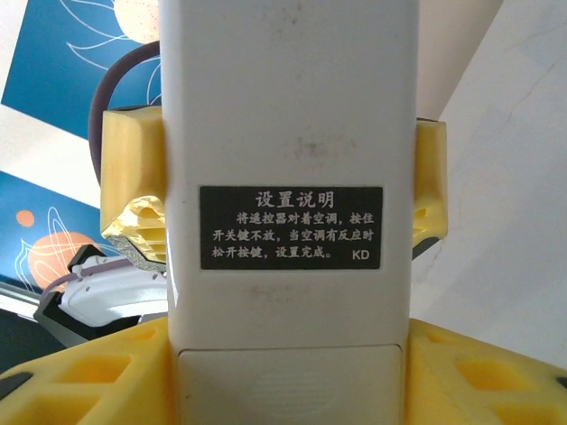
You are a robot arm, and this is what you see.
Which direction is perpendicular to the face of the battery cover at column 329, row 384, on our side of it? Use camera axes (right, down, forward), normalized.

[0.04, 0.12, -0.99]

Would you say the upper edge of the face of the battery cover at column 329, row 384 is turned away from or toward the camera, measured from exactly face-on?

toward

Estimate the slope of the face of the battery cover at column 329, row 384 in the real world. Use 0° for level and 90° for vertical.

84 degrees

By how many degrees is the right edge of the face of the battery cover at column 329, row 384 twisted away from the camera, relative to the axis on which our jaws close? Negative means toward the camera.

3

